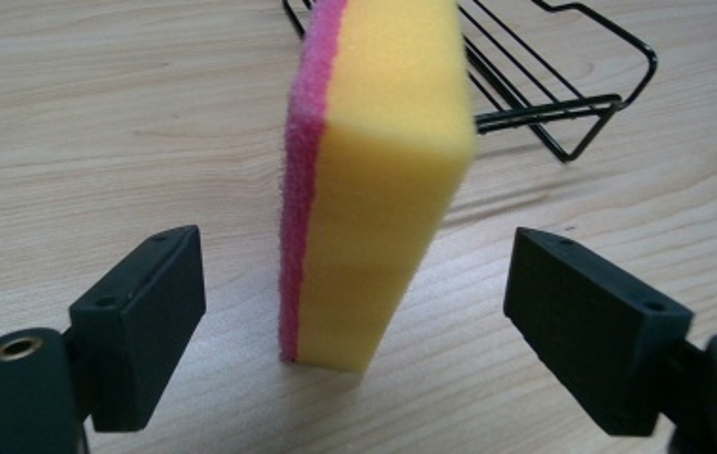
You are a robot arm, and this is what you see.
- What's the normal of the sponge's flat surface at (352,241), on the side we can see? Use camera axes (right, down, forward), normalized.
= x=-0.08, y=0.79, z=-0.61
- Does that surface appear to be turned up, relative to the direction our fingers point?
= no
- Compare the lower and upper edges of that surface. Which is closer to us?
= upper
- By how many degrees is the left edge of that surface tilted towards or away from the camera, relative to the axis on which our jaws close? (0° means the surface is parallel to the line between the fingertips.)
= away by 8 degrees
